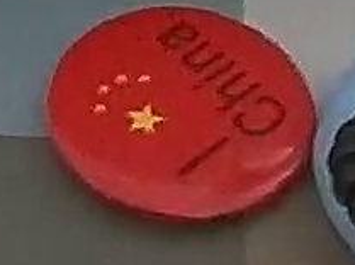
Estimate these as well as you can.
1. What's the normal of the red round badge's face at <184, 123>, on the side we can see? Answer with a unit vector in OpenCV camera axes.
[0.08, -0.60, -0.80]
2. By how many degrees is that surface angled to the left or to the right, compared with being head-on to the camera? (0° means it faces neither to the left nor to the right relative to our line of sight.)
to the right by 6 degrees
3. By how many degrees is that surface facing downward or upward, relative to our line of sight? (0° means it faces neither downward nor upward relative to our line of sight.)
upward by 37 degrees
